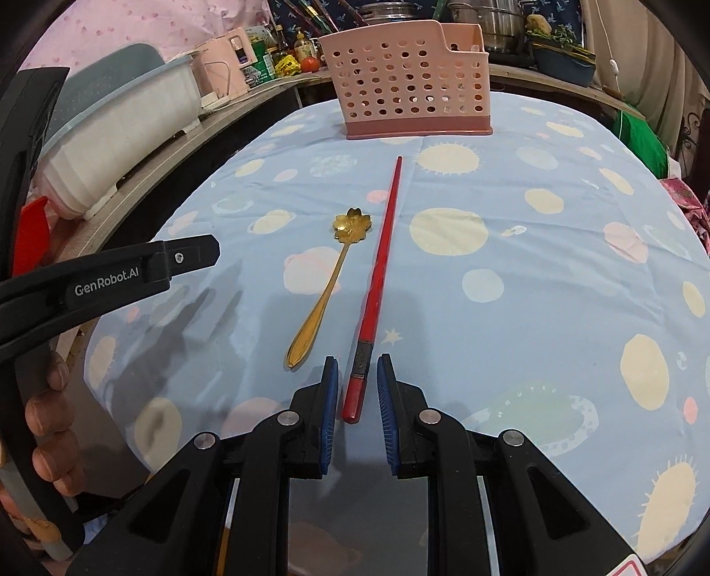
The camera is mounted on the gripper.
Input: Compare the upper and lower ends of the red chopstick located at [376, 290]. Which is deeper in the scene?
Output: The upper end
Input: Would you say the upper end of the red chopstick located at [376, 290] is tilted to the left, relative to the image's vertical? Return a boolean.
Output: False
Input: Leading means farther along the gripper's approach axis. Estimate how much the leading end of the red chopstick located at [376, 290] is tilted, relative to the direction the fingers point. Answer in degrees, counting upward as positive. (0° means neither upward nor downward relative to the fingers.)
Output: 40
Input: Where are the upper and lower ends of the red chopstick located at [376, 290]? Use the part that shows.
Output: [399, 156] and [349, 423]
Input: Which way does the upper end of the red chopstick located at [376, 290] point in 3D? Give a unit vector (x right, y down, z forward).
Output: (0.19, -0.78, 0.59)
